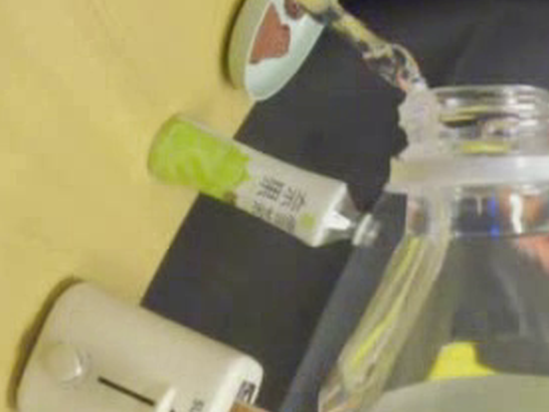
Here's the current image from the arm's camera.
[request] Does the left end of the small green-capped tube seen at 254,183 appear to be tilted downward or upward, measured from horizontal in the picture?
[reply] Up.
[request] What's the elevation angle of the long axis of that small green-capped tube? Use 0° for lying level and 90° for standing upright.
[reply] 84°.
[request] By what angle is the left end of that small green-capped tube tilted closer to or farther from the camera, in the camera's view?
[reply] Farther by 8°.
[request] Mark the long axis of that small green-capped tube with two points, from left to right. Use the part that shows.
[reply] 153,140 and 357,227
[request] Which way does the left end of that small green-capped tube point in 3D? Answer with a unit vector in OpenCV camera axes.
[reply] (-0.89, -0.44, 0.09)
